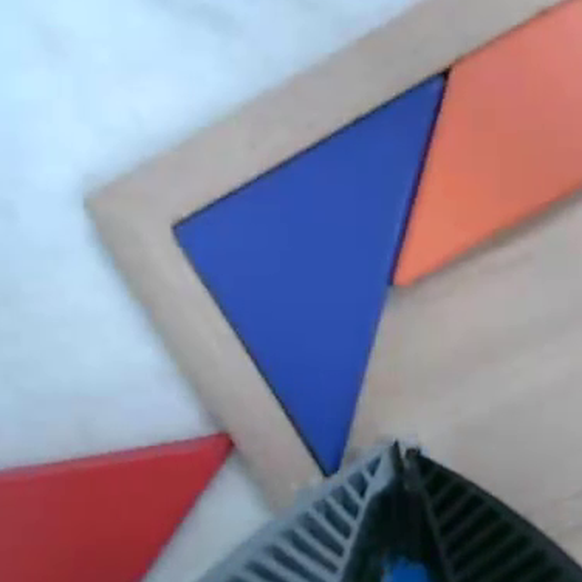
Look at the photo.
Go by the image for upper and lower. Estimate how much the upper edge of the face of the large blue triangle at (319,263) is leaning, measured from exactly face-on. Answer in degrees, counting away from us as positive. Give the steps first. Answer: Normal (right, down, forward): (-0.25, 0.15, -0.96)
Result: -7
